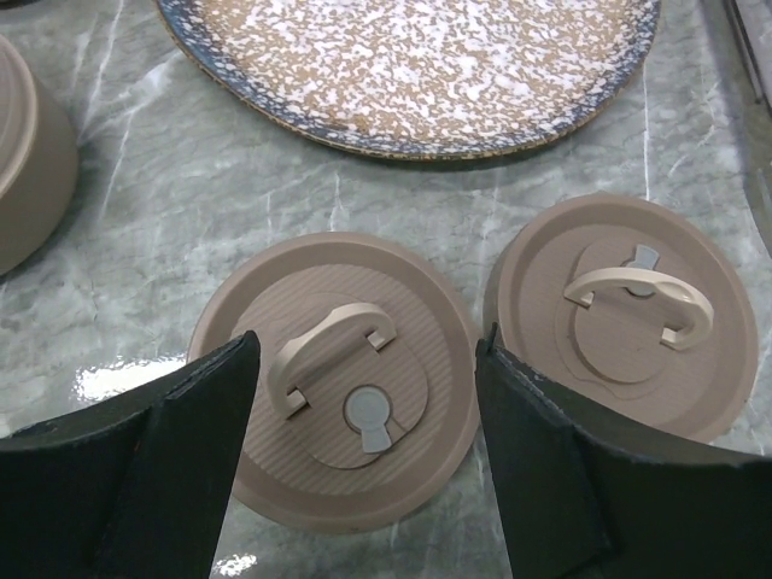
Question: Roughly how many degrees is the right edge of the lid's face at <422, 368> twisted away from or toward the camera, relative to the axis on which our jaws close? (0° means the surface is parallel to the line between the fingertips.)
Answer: 3 deg away from the camera

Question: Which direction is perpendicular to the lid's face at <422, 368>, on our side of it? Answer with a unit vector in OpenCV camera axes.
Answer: [0.05, -0.30, -0.95]

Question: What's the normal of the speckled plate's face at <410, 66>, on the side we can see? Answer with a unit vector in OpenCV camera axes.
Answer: [0.09, -0.32, -0.94]

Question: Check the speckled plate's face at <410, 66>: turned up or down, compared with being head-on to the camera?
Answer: Up

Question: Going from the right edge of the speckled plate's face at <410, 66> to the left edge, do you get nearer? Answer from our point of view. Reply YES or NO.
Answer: YES

